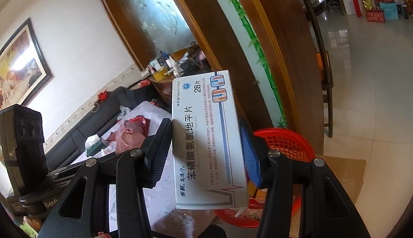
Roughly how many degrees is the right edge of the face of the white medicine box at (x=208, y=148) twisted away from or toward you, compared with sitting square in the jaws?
12° toward me
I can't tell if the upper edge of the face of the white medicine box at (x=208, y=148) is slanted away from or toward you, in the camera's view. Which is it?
Away from me
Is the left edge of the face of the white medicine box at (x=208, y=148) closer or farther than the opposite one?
Farther
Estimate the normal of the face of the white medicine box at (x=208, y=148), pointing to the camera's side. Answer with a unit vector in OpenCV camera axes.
[-0.19, -0.31, -0.93]
